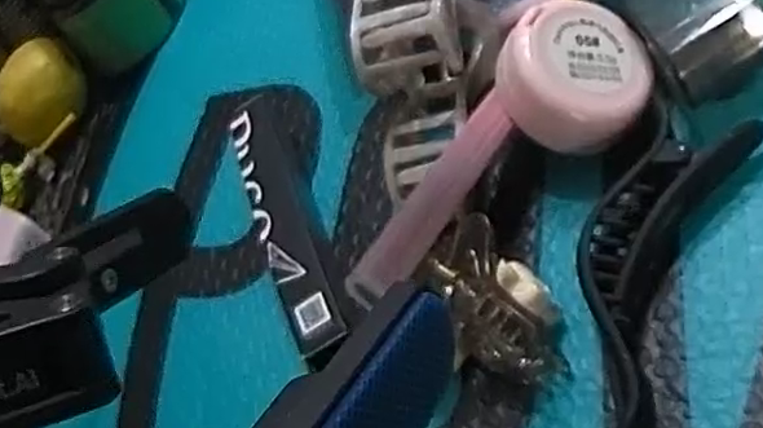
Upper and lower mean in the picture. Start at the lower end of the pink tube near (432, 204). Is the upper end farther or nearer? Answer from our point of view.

Farther.

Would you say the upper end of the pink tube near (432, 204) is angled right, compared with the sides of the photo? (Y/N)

Y

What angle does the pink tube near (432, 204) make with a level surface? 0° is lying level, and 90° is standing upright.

16 degrees.

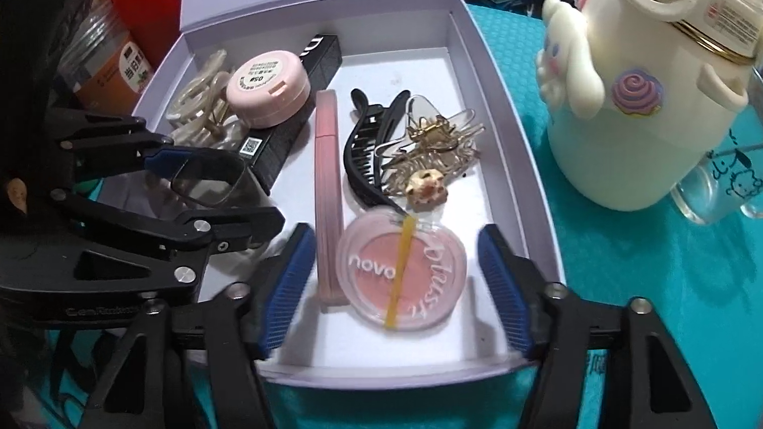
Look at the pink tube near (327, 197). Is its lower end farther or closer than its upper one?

Closer.

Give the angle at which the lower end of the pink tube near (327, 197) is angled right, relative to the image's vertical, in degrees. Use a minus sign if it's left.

1

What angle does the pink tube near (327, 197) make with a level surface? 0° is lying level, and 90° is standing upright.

3 degrees.

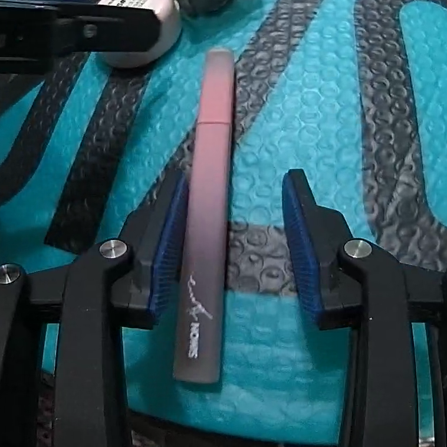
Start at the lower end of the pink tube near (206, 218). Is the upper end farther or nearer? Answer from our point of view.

Farther.

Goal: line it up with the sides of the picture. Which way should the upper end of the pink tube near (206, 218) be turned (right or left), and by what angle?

Turn it 4 degrees left.

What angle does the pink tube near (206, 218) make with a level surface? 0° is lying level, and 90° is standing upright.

1 degree.

